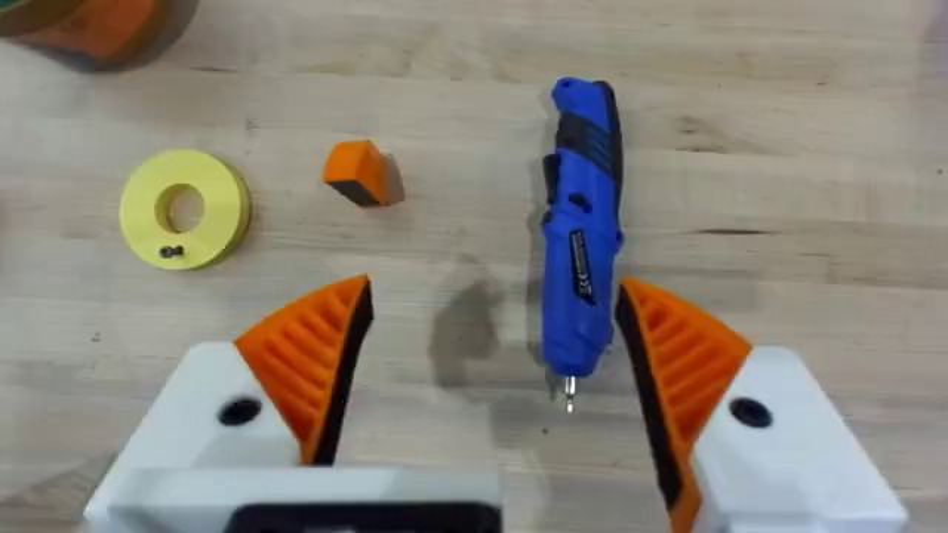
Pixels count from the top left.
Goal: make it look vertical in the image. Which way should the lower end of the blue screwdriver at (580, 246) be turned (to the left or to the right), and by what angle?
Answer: Turn it 4 degrees right.
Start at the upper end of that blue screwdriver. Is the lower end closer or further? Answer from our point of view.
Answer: Closer.
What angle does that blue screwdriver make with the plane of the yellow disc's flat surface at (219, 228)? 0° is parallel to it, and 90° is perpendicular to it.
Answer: 2 degrees.
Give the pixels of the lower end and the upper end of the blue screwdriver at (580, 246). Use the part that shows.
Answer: (570, 411) and (591, 77)
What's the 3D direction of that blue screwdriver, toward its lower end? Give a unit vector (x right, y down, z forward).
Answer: x=-0.09, y=0.99, z=-0.11
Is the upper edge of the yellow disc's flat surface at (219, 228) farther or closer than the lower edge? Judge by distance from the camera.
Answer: Farther.
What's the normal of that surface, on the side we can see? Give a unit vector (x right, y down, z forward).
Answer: x=-0.05, y=-0.07, z=-1.00
